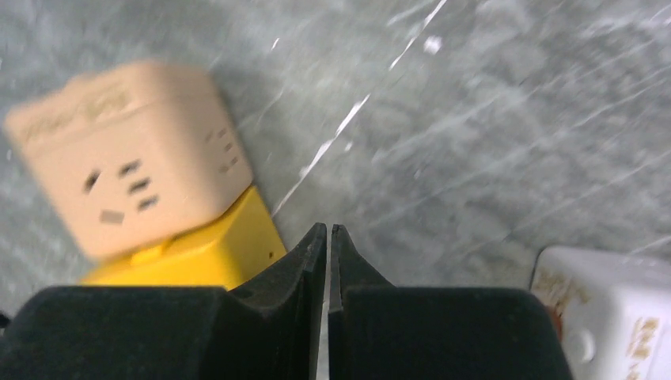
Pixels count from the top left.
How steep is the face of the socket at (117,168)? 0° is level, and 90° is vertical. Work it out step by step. Normal (right, down, forward): x=-0.01, y=0.24, z=-0.97
Up: x=-0.05, y=0.19, z=-0.98
Result: 4°.
